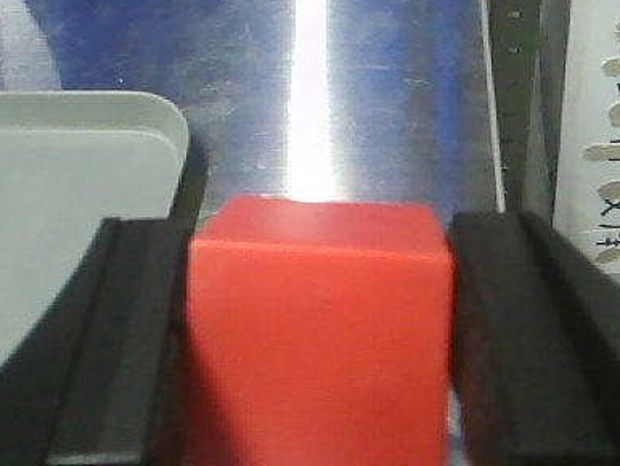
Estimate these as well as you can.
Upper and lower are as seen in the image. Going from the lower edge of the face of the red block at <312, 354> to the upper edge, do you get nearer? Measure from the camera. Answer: Yep.
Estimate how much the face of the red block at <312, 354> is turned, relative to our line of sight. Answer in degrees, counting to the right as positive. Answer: -4
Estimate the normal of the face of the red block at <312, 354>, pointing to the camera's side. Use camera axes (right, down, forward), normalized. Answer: [-0.06, 0.32, -0.94]
